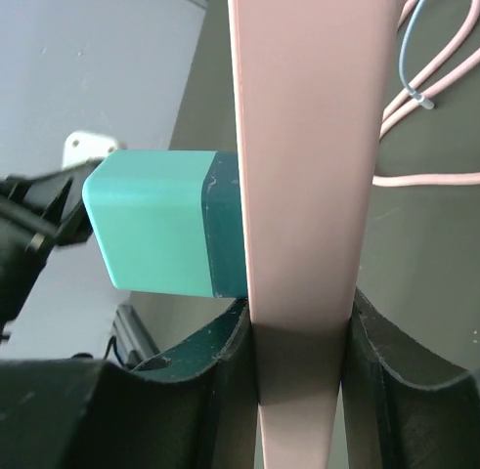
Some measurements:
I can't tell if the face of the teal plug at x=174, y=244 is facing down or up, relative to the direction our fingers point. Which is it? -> Up
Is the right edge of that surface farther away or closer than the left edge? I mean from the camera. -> Closer
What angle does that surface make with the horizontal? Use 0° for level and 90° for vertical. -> 61 deg
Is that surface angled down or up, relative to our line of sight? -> Down
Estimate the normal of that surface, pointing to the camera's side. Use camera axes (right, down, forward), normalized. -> [-0.23, 0.50, -0.83]
